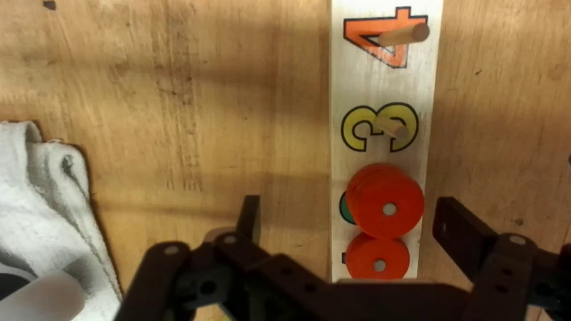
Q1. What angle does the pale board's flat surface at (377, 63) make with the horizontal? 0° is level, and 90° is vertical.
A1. 2 degrees.

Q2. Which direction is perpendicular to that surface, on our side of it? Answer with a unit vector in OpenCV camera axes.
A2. x=-0.01, y=0.27, z=-0.96

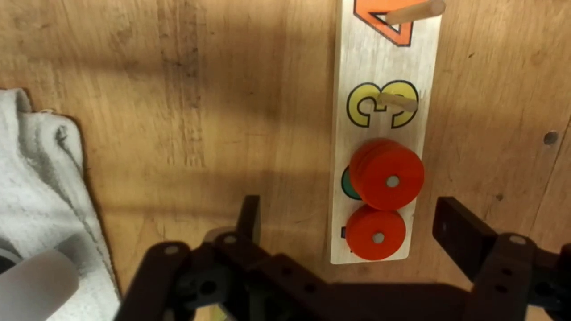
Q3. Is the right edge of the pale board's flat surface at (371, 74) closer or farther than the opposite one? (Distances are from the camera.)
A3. Farther.

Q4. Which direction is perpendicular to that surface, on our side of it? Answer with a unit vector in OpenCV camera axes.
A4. x=0.11, y=0.31, z=-0.94

